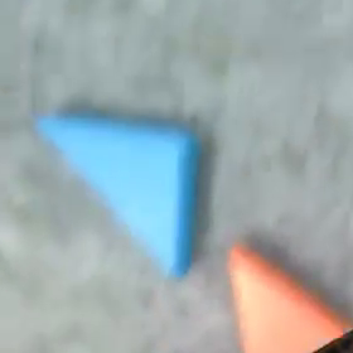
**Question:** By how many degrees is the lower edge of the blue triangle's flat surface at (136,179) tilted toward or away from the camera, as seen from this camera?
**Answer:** 6 degrees away

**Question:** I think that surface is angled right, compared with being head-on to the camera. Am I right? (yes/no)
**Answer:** no

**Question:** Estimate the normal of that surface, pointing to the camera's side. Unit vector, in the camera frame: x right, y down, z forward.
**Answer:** (-0.30, 0.09, -0.95)

